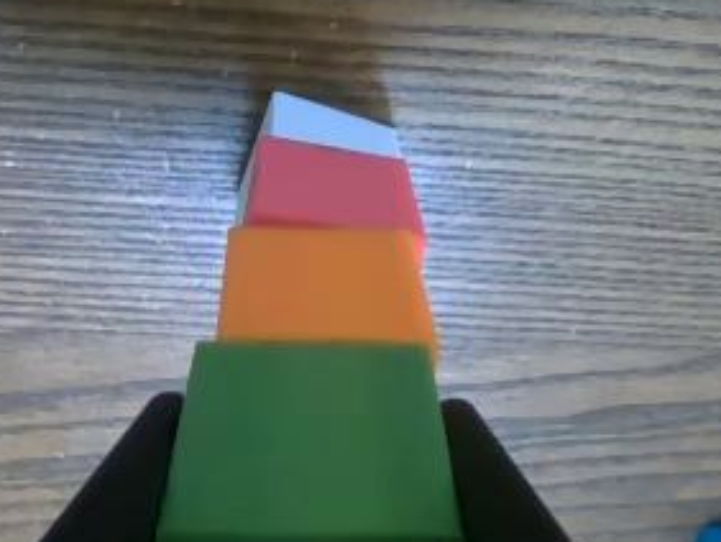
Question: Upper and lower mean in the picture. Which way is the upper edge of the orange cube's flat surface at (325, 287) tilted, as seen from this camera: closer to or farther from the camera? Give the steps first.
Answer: Normal (right, down, forward): x=0.03, y=-0.81, z=-0.59
Result: farther

